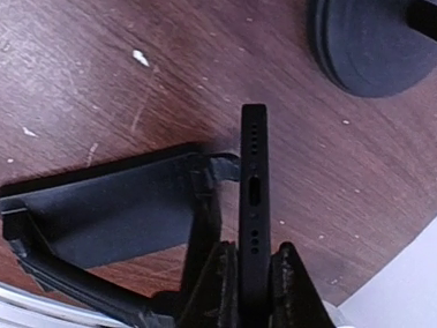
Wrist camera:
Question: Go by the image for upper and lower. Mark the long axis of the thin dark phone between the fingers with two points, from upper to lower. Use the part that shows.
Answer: (x=254, y=105) and (x=253, y=327)

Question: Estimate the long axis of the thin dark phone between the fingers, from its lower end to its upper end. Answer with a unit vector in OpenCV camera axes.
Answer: x=0.06, y=-0.84, z=0.53

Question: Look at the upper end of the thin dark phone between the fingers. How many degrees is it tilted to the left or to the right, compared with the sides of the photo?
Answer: 0 deg.

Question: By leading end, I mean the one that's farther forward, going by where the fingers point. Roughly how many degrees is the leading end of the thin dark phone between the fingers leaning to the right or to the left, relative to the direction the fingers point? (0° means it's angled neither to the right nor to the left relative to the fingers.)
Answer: To the right by 1 deg.

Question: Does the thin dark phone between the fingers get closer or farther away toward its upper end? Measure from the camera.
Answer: Farther away.

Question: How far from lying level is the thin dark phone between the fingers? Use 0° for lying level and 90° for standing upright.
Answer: 62 deg.

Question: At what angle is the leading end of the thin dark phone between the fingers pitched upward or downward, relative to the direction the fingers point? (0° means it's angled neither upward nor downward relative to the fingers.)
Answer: Upward by 17 deg.

